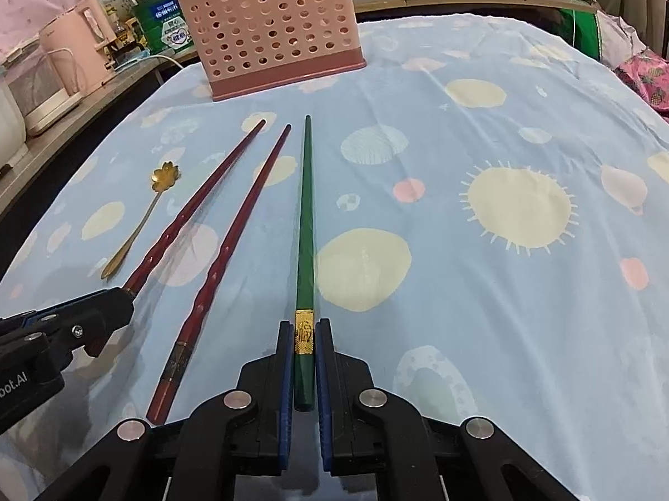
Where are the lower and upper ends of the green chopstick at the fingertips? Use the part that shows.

(304, 410) and (307, 115)

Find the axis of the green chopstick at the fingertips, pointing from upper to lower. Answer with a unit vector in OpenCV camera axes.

x=0.05, y=0.68, z=-0.73

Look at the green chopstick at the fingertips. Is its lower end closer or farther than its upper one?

closer

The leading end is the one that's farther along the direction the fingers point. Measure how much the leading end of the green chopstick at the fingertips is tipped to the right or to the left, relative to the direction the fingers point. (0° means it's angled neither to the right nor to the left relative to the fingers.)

0 degrees

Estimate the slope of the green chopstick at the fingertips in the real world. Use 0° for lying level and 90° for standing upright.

4 degrees

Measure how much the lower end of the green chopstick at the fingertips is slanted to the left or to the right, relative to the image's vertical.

left by 1 degree

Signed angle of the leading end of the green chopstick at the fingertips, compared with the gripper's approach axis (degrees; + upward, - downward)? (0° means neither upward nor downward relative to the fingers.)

28

